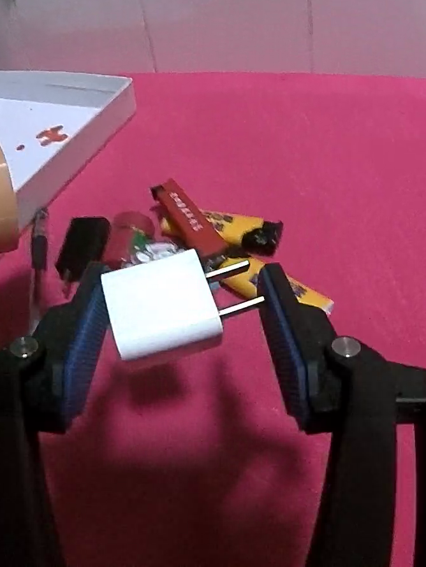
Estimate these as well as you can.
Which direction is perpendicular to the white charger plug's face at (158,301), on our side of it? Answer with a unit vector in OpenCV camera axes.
(-0.05, -0.40, -0.91)
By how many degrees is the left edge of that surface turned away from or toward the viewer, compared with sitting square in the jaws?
7° away from the viewer.
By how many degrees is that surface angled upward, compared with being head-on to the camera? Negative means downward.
22
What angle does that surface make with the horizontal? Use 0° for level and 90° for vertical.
12°.
